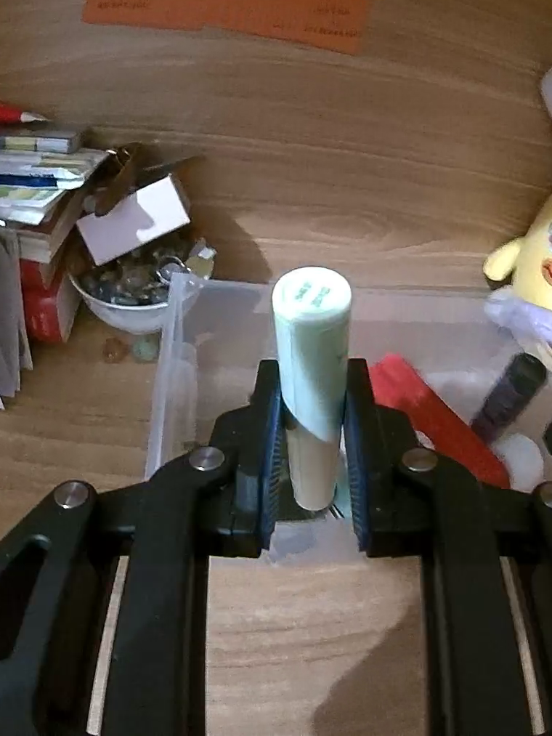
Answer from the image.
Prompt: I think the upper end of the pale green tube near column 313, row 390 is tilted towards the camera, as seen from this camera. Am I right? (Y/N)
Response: Y

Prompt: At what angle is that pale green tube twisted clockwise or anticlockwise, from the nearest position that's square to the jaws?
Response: anticlockwise by 2°

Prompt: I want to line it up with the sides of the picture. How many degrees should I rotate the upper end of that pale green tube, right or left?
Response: turn it right by 2°

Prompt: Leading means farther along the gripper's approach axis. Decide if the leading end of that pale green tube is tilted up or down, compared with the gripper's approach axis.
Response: down

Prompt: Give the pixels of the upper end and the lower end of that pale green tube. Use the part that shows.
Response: column 310, row 266 and column 317, row 512

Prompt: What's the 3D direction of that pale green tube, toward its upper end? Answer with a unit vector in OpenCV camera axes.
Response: (-0.07, -0.69, -0.72)

